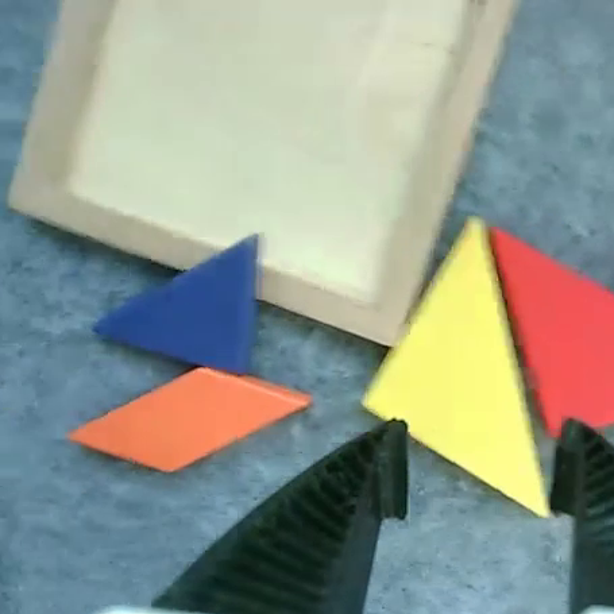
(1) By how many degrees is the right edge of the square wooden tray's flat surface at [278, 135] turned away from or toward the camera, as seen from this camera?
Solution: 15 degrees toward the camera.
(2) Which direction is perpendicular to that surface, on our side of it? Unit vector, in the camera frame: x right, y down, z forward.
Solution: [-0.21, 0.05, -0.98]
